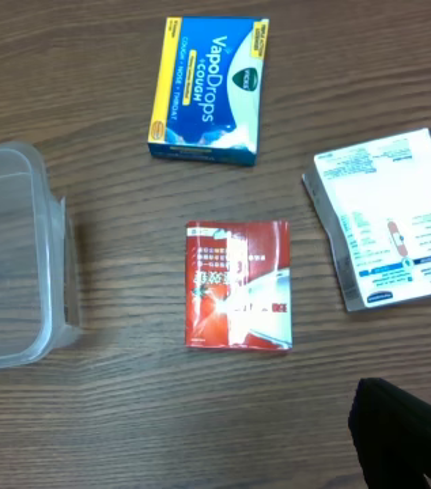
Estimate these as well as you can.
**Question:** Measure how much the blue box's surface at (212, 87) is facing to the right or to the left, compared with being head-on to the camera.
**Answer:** 1° left

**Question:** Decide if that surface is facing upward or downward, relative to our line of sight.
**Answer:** Up

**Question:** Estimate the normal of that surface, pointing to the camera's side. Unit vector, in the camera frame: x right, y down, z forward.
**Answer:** [0.00, -0.20, -0.98]

